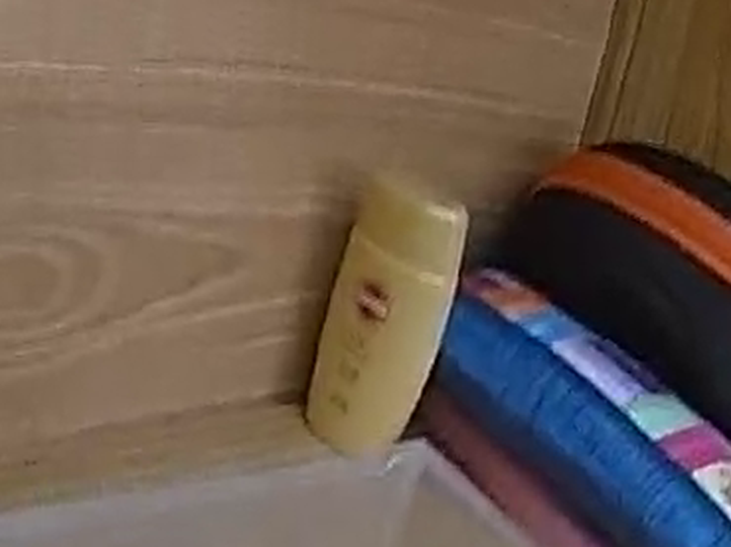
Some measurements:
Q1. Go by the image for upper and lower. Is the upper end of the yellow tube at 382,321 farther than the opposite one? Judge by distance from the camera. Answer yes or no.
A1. no

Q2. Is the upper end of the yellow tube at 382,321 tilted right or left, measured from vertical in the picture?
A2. right

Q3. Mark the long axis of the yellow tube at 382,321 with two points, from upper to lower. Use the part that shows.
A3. 420,188 and 340,454

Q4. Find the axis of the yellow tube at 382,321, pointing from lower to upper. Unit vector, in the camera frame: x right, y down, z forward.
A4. [0.28, -0.90, -0.33]

